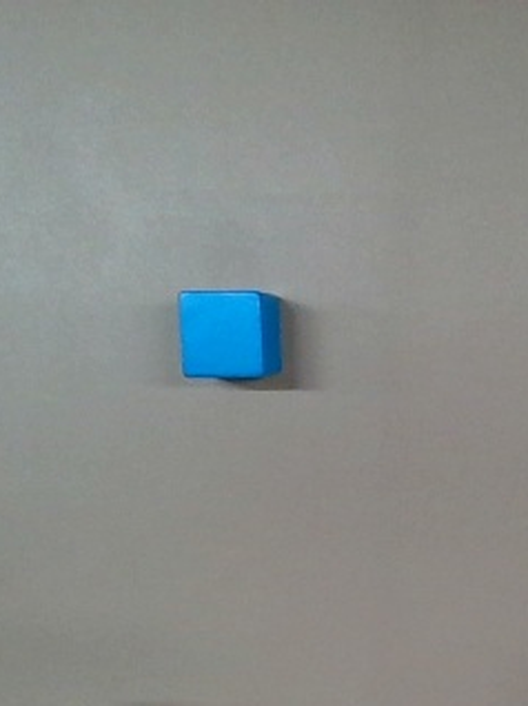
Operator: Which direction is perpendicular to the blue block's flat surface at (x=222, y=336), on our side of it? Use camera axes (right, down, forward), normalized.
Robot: x=-0.22, y=0.00, z=-0.98
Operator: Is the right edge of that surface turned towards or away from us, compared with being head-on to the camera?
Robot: Towards
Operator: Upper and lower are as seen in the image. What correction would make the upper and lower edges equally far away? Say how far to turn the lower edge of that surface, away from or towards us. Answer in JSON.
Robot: {"turn": "away", "degrees": 1}
